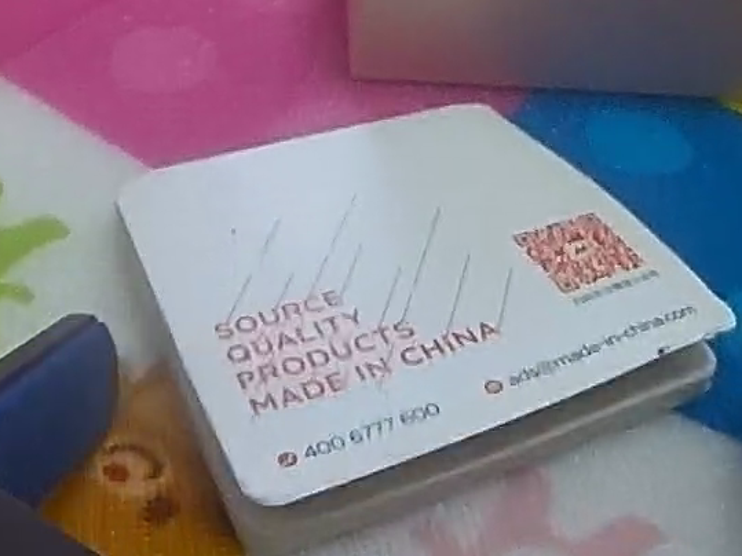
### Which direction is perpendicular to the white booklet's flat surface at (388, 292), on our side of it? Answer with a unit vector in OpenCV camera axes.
[-0.02, -0.74, -0.67]

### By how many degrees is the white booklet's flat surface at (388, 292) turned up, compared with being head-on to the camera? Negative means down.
47

